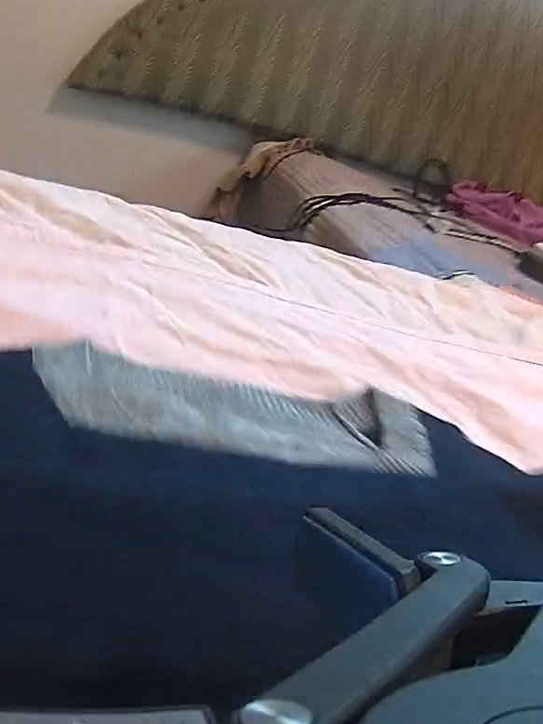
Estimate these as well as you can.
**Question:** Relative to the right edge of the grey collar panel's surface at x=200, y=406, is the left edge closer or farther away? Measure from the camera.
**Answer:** closer

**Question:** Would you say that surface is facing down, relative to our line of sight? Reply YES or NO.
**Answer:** NO

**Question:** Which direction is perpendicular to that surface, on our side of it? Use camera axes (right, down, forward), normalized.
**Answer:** x=0.38, y=-0.85, z=-0.38

